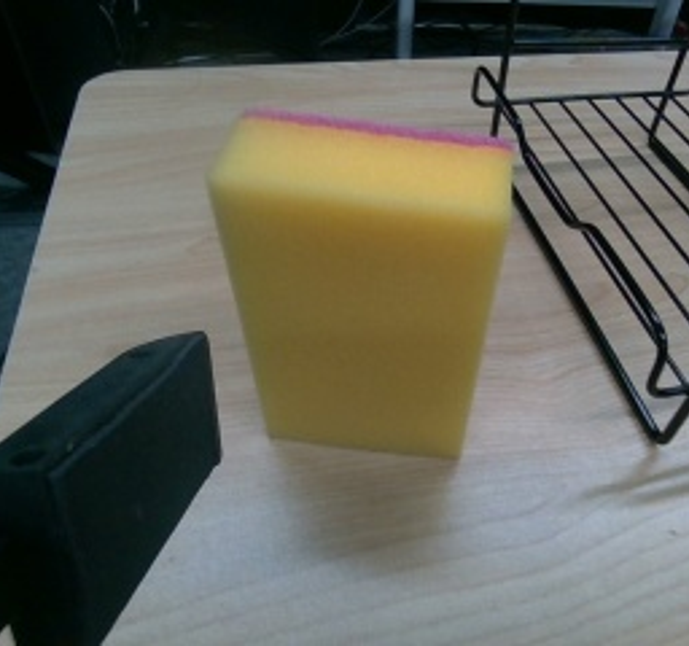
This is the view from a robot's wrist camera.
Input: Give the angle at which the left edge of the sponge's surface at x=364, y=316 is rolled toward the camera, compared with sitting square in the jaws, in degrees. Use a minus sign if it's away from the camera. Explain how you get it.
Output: Normal (right, down, forward): [-0.19, 0.73, -0.65]
Line between the fingertips: [0.99, 0.00, -0.14]
Result: -6
